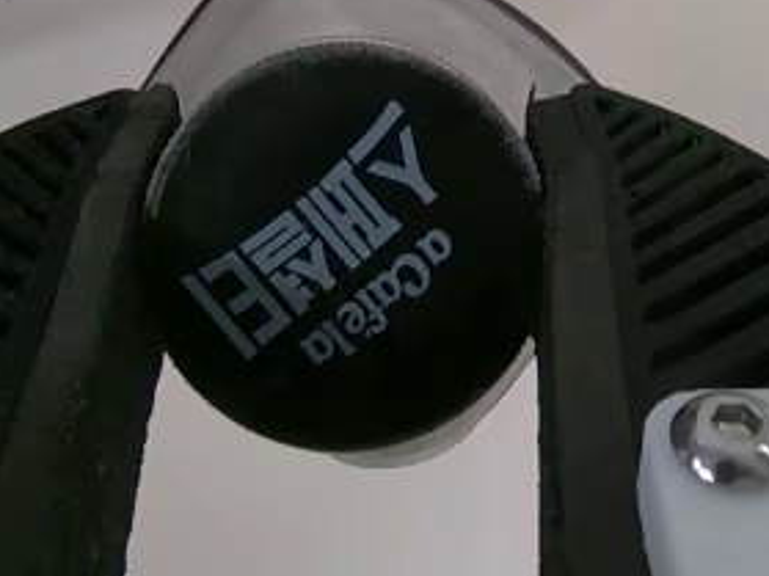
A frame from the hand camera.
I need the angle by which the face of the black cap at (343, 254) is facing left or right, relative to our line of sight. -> Left by 4 degrees.
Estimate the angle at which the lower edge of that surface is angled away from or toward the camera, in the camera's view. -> Away from the camera by 15 degrees.
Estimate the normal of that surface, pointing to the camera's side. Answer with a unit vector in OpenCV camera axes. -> (-0.03, 0.29, -0.96)
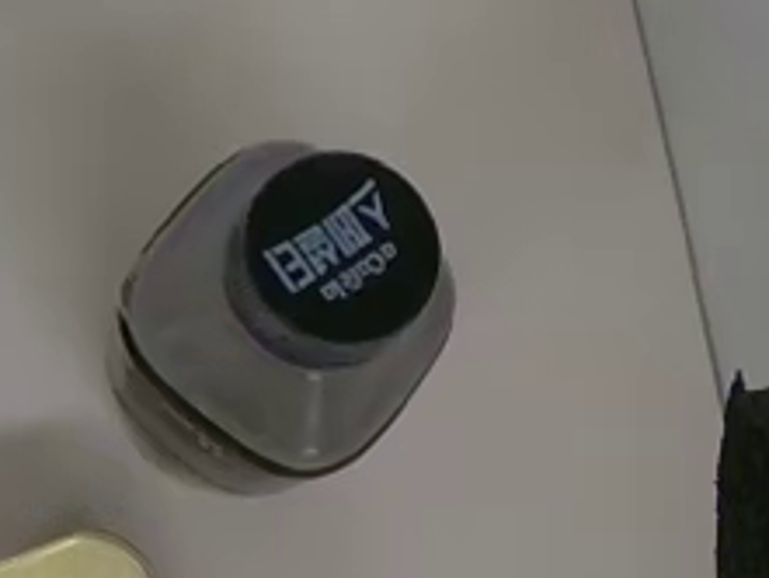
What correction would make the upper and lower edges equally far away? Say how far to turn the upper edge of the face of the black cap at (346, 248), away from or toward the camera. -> Turn it toward the camera by 14 degrees.
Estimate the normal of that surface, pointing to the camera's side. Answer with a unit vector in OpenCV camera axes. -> (0.24, -0.21, -0.95)
